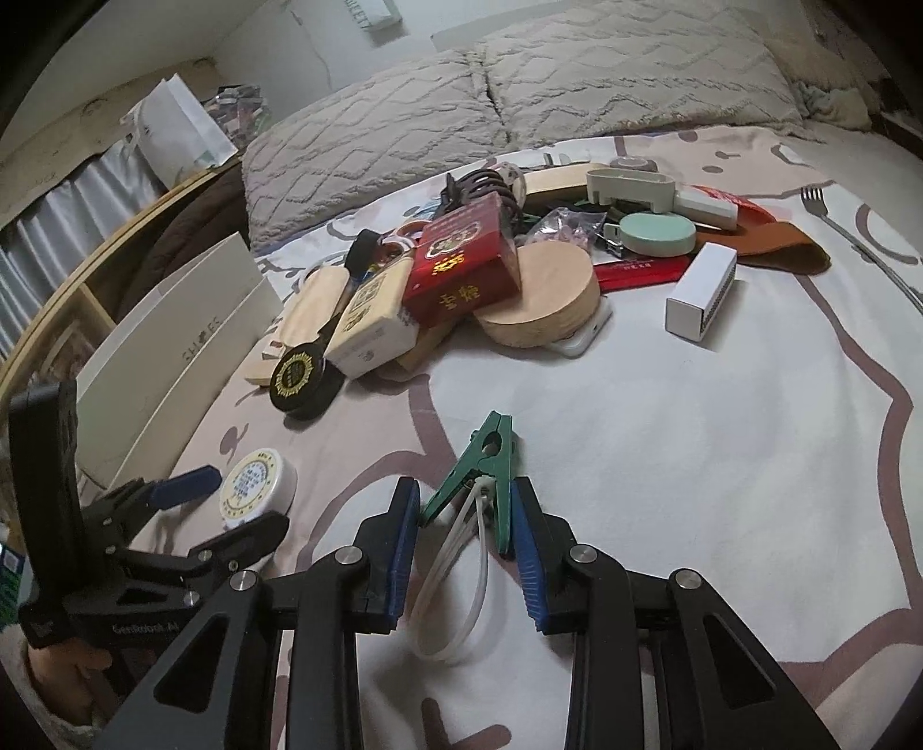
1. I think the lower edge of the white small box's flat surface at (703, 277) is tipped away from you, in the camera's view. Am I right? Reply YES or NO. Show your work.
Normal (right, down, forward): (-0.35, -0.69, -0.64)
Result: NO
